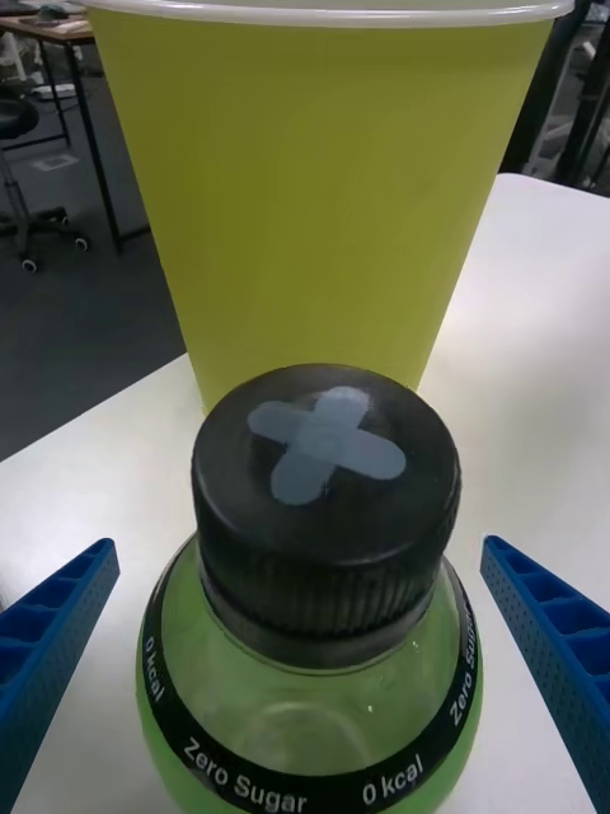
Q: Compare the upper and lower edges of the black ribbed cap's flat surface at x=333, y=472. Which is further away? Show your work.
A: Normal (right, down, forward): (0.01, -0.69, -0.72)
Result: Upper
